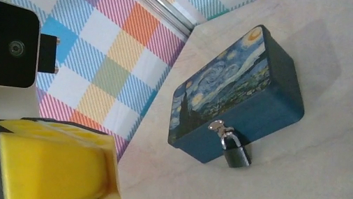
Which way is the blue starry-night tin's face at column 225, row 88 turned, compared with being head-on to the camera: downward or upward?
up

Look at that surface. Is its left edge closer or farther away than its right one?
farther away

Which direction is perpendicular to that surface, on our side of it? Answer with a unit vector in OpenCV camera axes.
[-0.73, -0.53, -0.44]

